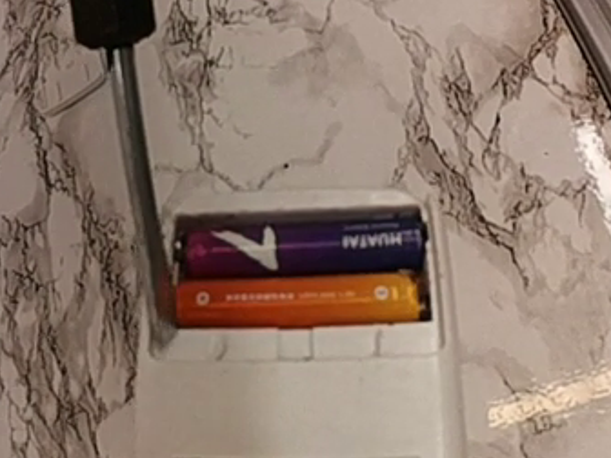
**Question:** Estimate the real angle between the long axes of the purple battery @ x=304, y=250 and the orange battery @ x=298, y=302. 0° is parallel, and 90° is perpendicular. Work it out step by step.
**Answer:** Ends: right x=425, y=243; left x=182, y=254
Axis, left to right (right, down, forward): (1.00, -0.05, -0.06)
Other ends: right x=420, y=298; left x=176, y=304
Other axis, left to right: (1.00, -0.04, -0.08)
Result: 1°

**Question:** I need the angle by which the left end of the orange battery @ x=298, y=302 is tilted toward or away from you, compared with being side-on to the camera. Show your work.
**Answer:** Ends: left x=176, y=304; right x=420, y=298
Axis, right to left (right, down, forward): (-1.00, 0.04, 0.08)
Result: 5° away

